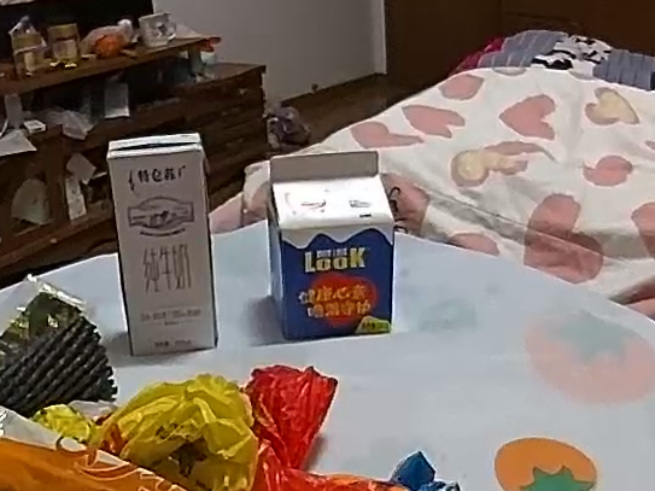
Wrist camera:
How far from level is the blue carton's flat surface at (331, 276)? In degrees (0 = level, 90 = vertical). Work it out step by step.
Normal (right, down, forward): x=0.20, y=0.35, z=-0.92
Up: x=0.00, y=-0.94, z=-0.35
Result: 90 degrees

